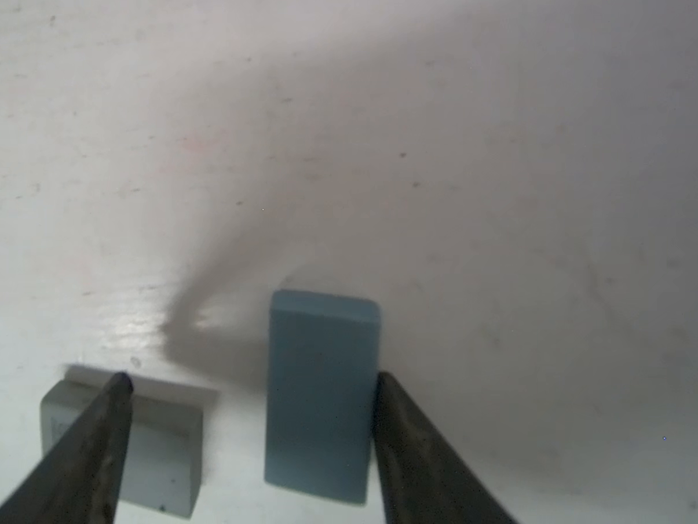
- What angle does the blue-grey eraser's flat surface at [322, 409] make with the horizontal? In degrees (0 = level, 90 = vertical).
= 3 deg
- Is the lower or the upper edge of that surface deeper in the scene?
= lower
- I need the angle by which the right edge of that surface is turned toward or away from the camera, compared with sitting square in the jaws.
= toward by 12 deg
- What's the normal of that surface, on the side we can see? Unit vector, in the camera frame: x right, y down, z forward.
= [0.03, 0.33, -0.94]
